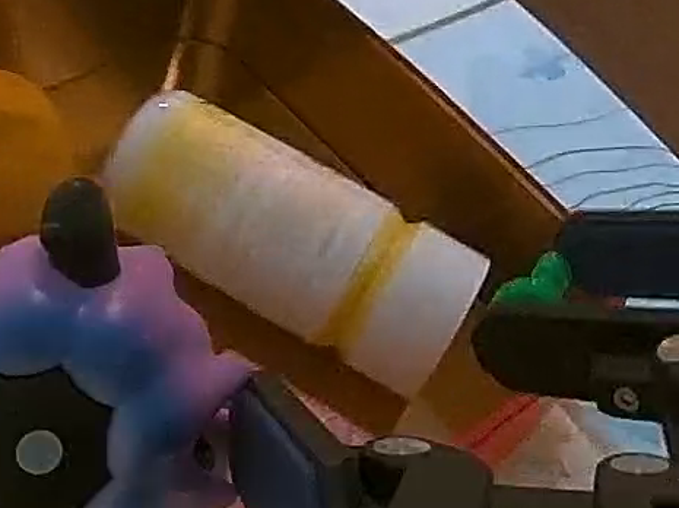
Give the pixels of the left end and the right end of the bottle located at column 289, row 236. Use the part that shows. column 122, row 134 and column 453, row 339
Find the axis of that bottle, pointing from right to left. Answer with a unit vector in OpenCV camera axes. x=-0.85, y=-0.52, z=0.11
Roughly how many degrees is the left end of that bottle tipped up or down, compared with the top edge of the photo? 32 deg up
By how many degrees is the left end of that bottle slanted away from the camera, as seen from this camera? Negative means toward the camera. 9
